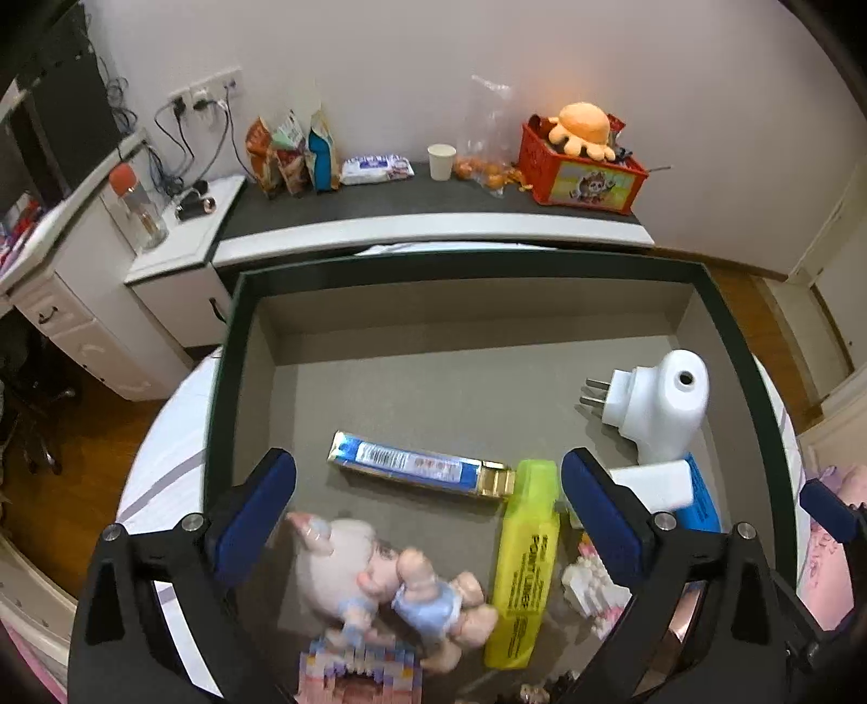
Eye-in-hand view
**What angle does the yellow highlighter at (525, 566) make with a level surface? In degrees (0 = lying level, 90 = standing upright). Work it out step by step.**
Ends: lower (505, 669); upper (536, 459)
Axis, upper to lower (right, down, forward): (-0.13, 0.89, -0.44)
Up: (0.04, -0.50, -0.86)
Result: 4°.

